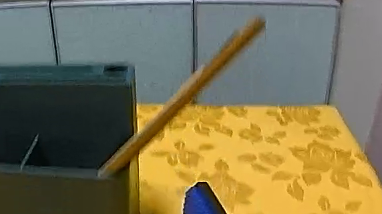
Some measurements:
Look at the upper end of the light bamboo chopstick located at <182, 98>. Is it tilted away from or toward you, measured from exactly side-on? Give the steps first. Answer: Ends: upper <260, 16>; lower <101, 177>
Axis, lower to upper (right, down, forward): (0.57, -0.54, -0.62)
Result: toward
